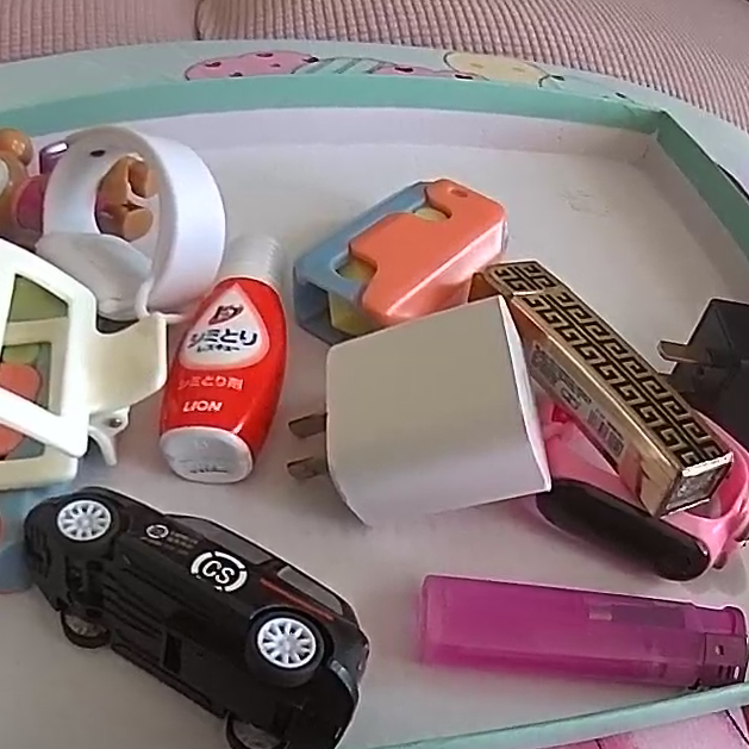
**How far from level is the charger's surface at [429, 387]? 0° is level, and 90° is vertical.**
31 deg

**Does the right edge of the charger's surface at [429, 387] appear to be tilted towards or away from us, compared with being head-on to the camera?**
towards us

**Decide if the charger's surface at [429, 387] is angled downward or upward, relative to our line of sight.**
upward

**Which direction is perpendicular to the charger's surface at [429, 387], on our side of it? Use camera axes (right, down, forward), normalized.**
[-0.40, -0.56, -0.72]

